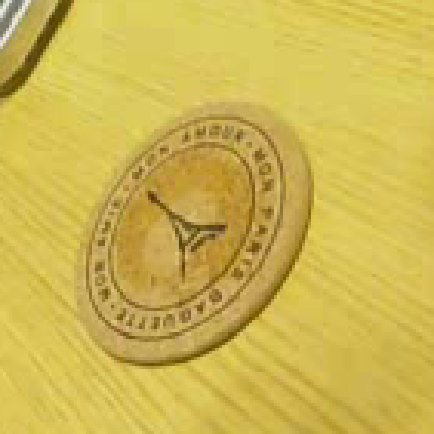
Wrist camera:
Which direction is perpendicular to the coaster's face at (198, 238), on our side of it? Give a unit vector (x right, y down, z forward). x=-0.57, y=-0.45, z=-0.69
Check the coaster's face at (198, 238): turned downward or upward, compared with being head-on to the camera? up
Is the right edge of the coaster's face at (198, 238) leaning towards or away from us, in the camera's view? towards
